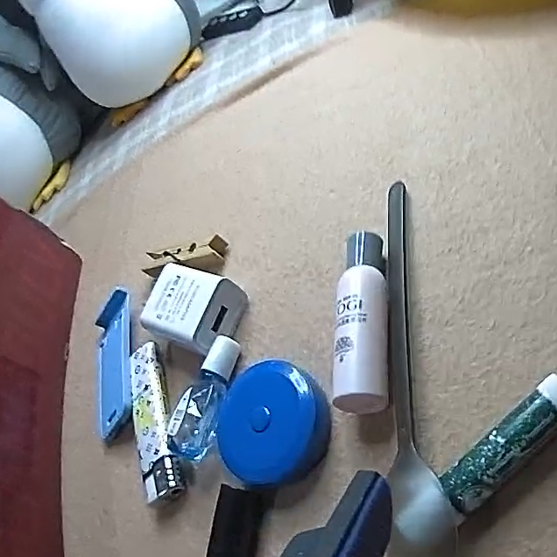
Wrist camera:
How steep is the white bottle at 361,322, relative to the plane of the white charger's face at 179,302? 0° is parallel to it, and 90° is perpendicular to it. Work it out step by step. Ends: lower 356,414; upper 369,230
Axis, upper to lower (right, down, forward): (-0.15, 0.81, -0.56)
Other normal: (-0.55, -0.46, -0.70)
Result: 5°
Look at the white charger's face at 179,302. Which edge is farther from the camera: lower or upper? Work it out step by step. Normal (right, down, forward): (-0.55, -0.46, -0.70)
Result: the upper edge
